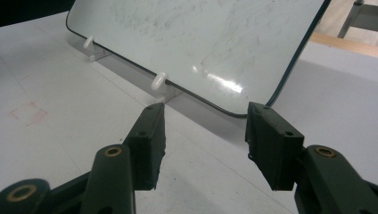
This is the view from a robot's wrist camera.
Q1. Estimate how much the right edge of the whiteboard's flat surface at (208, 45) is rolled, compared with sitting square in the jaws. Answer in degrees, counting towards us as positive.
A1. 28

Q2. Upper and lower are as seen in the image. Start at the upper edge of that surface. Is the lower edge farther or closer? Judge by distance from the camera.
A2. closer

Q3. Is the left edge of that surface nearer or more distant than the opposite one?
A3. more distant

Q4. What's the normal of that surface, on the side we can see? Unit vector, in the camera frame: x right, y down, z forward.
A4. (-0.46, -0.21, -0.86)

